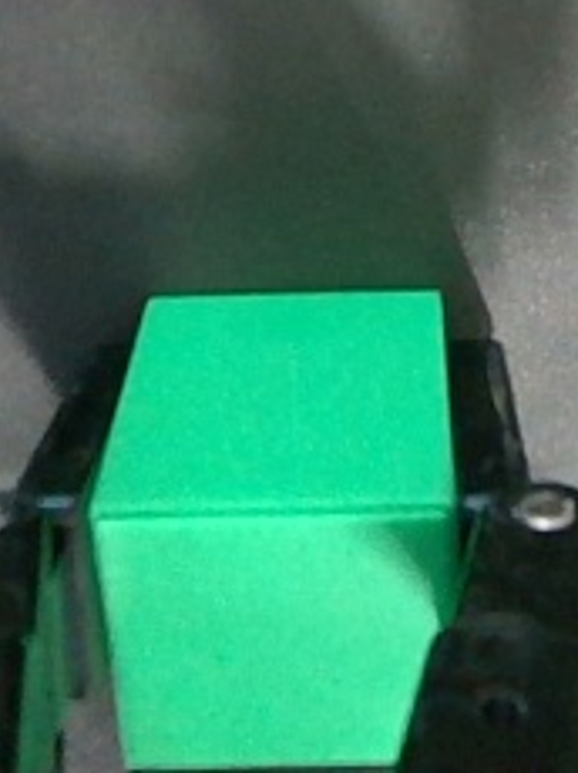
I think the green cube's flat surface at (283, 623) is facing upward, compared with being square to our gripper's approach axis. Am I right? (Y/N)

N

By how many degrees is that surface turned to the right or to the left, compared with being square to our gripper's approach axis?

Right by 2°.

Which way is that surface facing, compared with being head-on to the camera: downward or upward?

Down.

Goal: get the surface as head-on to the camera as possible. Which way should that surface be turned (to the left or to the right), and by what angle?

Turn it right by 2°.

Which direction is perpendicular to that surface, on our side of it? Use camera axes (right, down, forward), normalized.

[-0.03, 0.60, -0.80]

